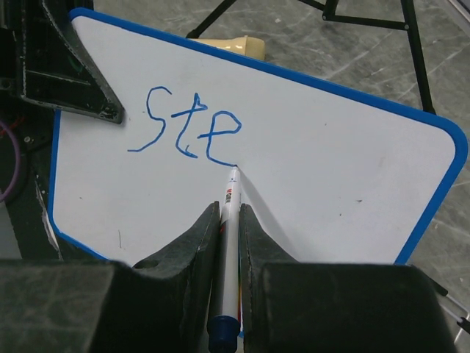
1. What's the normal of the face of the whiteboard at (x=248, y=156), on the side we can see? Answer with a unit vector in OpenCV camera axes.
x=-0.36, y=0.22, z=-0.91
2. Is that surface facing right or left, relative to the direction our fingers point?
left
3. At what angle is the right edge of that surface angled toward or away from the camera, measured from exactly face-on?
toward the camera by 19 degrees
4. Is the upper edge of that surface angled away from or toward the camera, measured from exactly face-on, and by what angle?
toward the camera by 9 degrees
